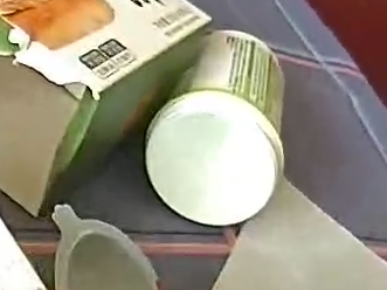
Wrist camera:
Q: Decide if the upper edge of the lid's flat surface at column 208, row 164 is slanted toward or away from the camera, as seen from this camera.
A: toward the camera
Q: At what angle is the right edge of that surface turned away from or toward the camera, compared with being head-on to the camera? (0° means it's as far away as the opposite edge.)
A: 8° toward the camera
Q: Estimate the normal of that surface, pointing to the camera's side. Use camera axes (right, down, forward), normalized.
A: [-0.13, 0.46, -0.88]
